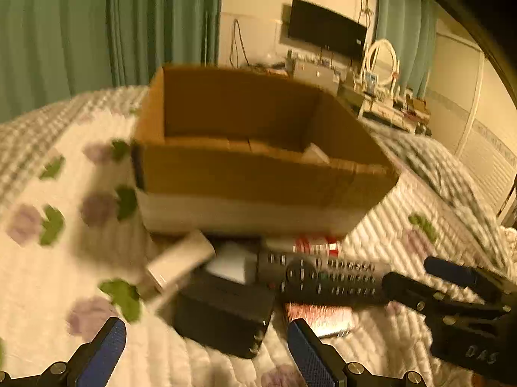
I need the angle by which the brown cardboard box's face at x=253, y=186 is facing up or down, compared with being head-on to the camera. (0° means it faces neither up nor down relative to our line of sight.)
Down by 43°
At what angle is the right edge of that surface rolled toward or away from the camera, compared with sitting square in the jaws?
Away by 3°
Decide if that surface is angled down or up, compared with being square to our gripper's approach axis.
Down
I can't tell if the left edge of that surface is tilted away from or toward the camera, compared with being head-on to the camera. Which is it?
Toward
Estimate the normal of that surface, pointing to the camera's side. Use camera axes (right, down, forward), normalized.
[0.19, 0.69, -0.70]
